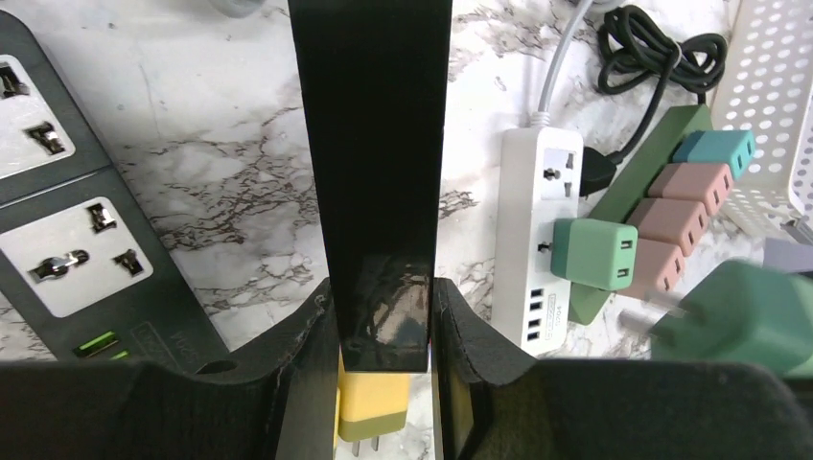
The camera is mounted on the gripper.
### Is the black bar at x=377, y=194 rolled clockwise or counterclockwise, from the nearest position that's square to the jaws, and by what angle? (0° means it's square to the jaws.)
2° counterclockwise.

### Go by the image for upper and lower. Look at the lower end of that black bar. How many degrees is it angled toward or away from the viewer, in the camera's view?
36° away from the viewer.

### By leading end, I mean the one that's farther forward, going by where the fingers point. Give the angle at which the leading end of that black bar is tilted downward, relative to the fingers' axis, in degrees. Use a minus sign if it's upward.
-75

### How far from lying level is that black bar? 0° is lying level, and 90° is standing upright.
21°.

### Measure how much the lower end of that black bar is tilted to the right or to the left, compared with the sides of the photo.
4° to the right.

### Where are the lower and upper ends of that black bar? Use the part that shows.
x=391, y=373 and x=362, y=0

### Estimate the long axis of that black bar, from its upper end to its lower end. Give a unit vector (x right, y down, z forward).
(0.03, 0.82, 0.57)

